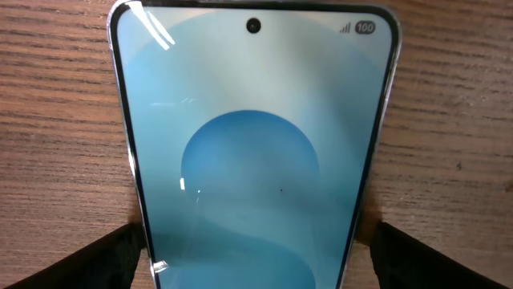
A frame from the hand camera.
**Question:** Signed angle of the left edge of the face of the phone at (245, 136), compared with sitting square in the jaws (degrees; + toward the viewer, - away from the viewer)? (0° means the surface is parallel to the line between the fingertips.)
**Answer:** 1

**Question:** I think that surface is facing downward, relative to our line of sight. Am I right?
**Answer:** Yes.

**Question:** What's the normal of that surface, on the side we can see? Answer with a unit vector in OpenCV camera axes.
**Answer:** [0.01, 0.38, -0.92]

